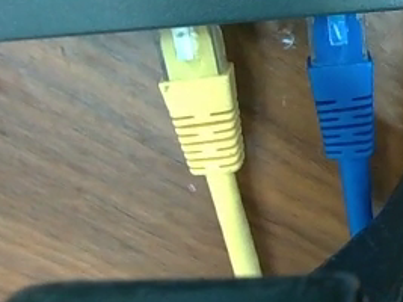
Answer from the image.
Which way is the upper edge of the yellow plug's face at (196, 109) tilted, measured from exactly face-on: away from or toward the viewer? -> toward
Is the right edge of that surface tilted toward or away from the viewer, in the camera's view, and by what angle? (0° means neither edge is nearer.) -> toward by 5 deg
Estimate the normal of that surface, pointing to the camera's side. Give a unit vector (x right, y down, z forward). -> [-0.06, 0.47, -0.88]
